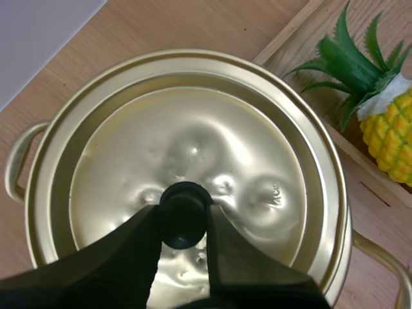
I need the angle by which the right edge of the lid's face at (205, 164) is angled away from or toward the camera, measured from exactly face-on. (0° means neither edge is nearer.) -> Toward by 3°
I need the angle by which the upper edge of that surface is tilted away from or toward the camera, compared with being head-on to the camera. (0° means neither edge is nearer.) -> Toward by 2°
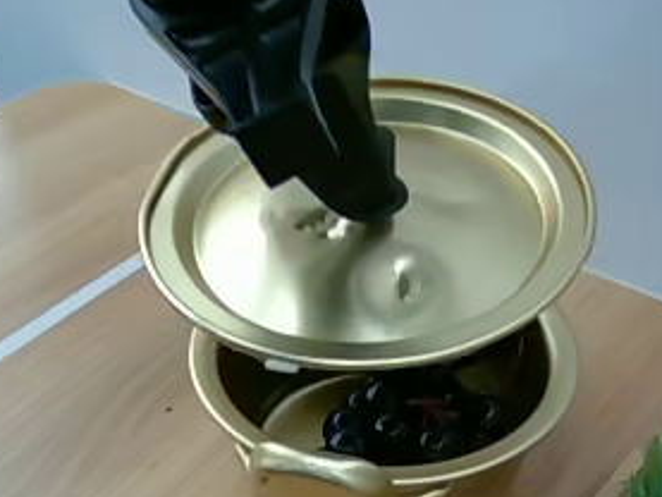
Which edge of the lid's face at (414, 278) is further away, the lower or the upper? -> Upper
